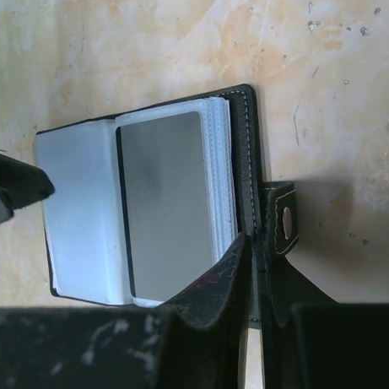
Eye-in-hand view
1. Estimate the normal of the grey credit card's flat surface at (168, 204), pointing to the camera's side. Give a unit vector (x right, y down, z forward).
[-0.65, 0.08, -0.76]
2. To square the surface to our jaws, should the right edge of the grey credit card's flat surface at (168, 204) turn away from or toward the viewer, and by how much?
turn it away from the viewer by 30°
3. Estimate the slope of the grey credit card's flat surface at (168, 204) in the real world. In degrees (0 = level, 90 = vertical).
0°
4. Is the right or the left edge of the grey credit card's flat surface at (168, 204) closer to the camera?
the right edge
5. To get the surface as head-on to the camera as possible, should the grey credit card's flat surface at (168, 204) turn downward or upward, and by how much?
turn it upward by 8°
